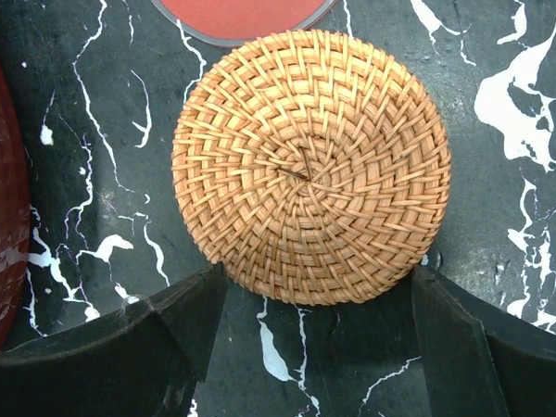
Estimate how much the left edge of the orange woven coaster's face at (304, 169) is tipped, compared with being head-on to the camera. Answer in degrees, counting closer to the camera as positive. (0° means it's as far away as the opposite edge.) -11
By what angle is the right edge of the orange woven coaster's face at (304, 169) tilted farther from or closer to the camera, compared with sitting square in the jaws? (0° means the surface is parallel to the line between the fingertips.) 7 deg closer to the camera
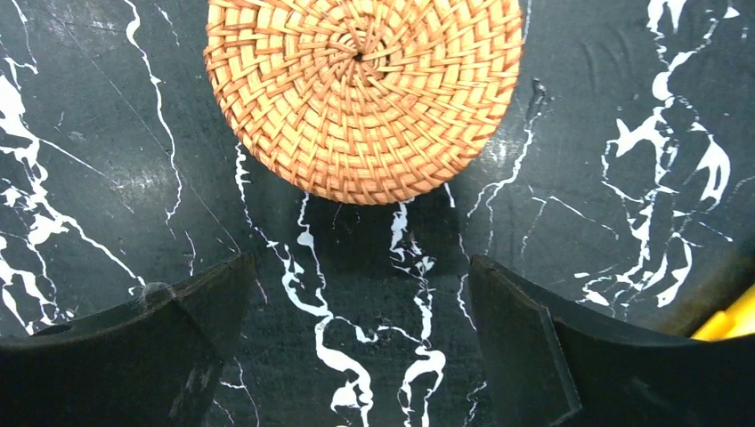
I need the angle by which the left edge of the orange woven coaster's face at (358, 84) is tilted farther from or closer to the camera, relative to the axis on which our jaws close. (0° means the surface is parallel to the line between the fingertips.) 3 deg farther from the camera
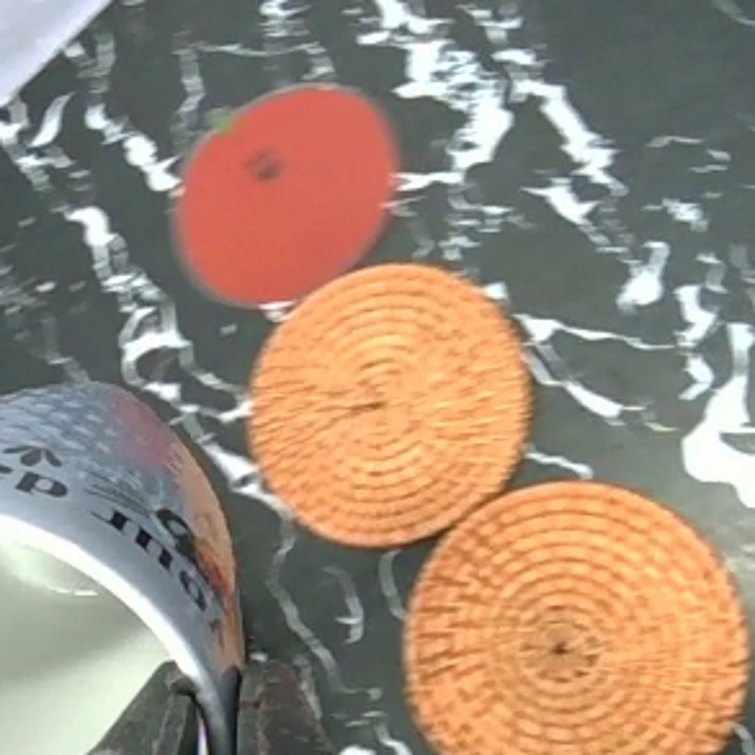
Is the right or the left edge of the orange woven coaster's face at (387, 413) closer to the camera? the right edge
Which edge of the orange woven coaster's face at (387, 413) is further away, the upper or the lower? the upper edge
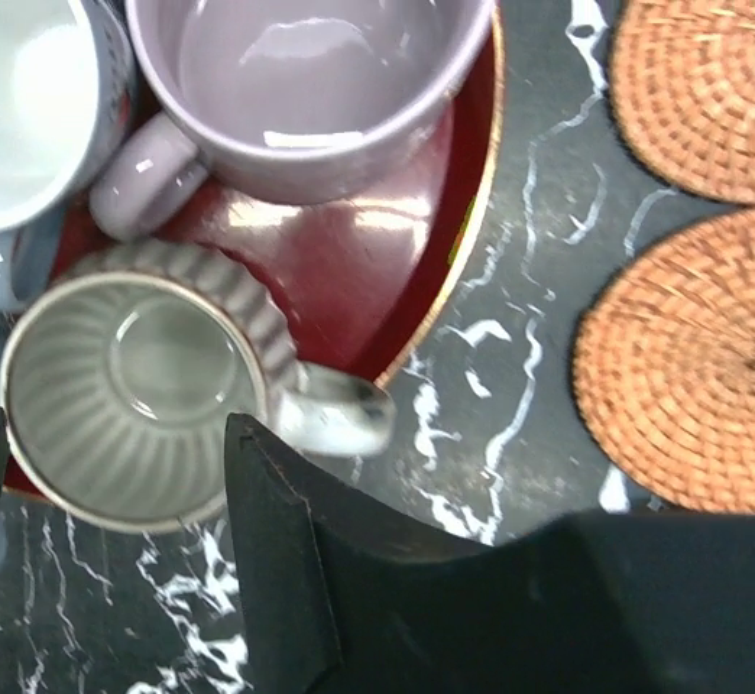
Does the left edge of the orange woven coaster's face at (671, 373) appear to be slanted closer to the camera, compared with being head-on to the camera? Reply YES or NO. YES
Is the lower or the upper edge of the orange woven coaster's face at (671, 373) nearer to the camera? the upper edge
